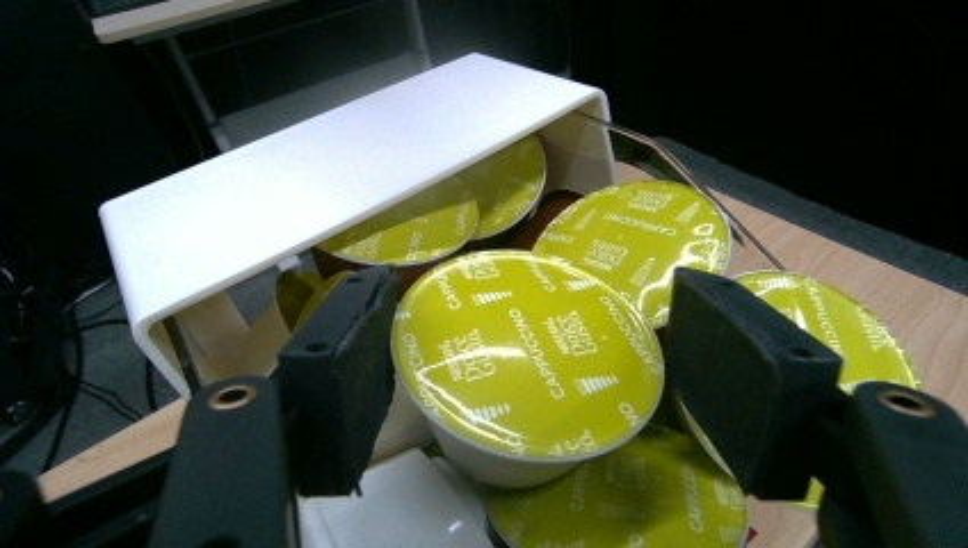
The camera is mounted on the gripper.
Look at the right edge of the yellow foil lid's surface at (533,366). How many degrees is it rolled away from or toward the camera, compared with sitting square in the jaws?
away from the camera by 4 deg
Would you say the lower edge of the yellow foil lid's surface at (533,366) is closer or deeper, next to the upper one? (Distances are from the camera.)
closer
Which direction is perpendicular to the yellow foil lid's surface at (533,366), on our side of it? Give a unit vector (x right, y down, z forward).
x=0.07, y=-0.70, z=-0.71
